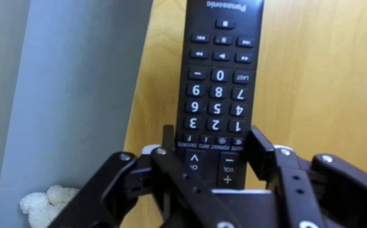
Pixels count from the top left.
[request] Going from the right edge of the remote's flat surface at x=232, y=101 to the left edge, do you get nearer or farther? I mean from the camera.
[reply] Nearer
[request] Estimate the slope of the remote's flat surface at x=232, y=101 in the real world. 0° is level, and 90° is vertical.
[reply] 7 degrees
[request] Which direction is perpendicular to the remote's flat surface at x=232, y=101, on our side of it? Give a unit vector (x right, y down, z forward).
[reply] (0.13, 0.00, -0.99)
